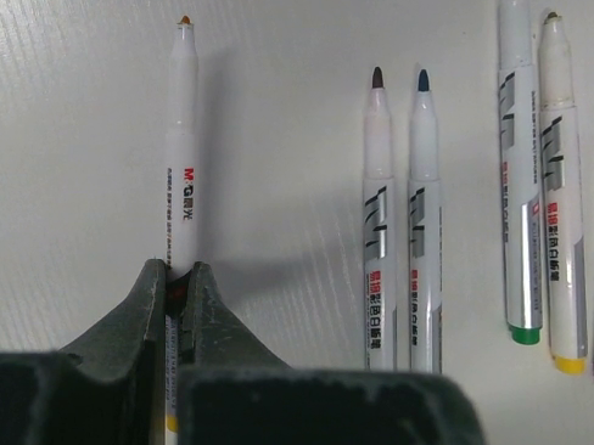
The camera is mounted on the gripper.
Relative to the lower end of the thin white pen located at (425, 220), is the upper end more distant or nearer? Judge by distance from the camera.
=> nearer
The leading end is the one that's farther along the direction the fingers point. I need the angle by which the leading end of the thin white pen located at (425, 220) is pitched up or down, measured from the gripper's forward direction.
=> up by 50 degrees
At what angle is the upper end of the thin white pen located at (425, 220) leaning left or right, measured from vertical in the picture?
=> left by 1 degree
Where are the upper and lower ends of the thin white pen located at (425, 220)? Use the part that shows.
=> (423, 70) and (426, 372)
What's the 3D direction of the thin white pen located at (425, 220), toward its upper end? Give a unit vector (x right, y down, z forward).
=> x=-0.05, y=-0.98, z=-0.19
